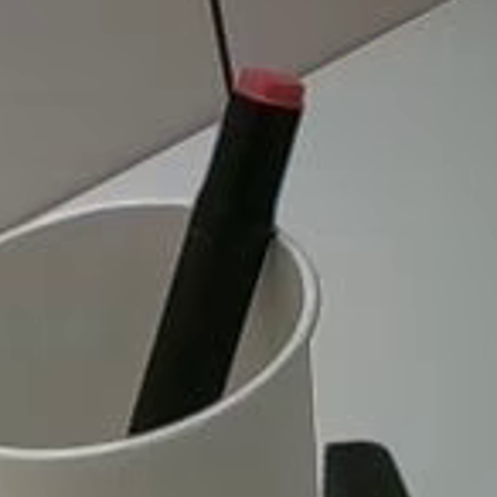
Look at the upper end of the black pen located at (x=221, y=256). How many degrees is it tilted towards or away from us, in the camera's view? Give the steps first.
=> Ends: upper (x=277, y=71); lower (x=164, y=444)
Axis, lower to upper (right, down, forward): (0.29, -0.92, -0.26)
Result: towards by 16 degrees
